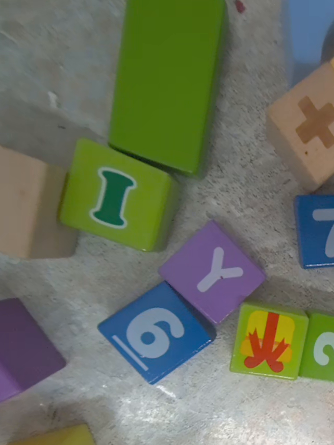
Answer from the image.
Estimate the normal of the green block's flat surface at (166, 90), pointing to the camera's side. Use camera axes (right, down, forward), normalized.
[-0.22, -0.04, -0.98]

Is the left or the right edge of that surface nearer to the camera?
The right edge.

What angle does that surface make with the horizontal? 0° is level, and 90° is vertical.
0 degrees.

